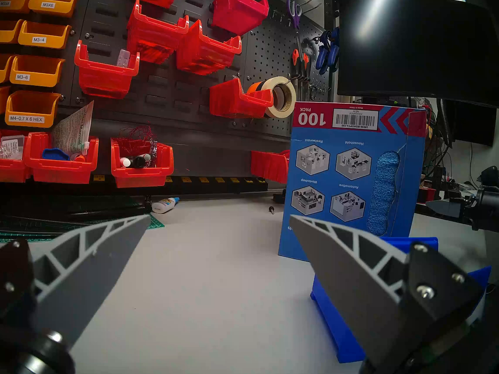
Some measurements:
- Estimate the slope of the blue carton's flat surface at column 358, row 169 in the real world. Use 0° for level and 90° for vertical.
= 87 deg.
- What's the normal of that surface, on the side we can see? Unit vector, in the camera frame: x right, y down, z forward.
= [-0.27, 0.18, -0.95]
